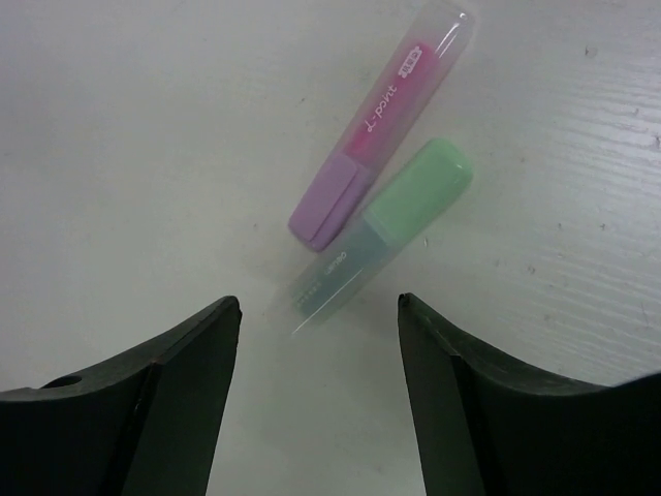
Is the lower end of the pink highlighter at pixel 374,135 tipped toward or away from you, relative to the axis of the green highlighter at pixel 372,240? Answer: Toward.
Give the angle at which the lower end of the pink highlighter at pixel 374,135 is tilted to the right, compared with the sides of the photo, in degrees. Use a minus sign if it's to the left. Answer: -33
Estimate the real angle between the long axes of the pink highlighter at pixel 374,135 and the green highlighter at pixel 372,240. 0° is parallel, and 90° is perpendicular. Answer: 19 deg.
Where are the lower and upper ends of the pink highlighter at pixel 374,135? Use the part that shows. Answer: 303,242 and 457,7
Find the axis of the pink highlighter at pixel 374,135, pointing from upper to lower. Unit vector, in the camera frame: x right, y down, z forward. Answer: (-0.55, 0.82, 0.17)
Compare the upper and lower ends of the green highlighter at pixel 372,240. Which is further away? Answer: Lower.
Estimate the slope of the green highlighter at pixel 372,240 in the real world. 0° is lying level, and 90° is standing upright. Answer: 8 deg.
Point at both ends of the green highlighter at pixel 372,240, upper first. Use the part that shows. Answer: 459,151 and 288,324
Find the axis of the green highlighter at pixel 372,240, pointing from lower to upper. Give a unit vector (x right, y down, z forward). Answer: (0.61, -0.65, -0.45)
